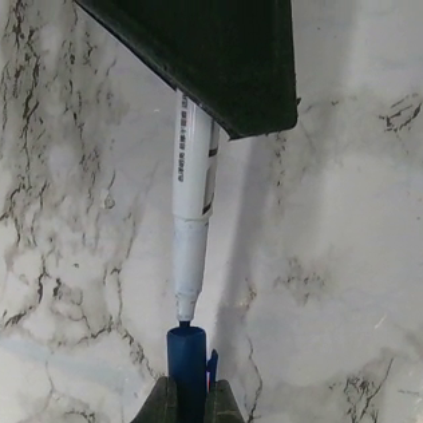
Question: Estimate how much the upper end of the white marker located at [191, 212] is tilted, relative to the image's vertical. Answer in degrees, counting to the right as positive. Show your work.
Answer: Ends: upper [197, 92]; lower [186, 323]
Result: 3

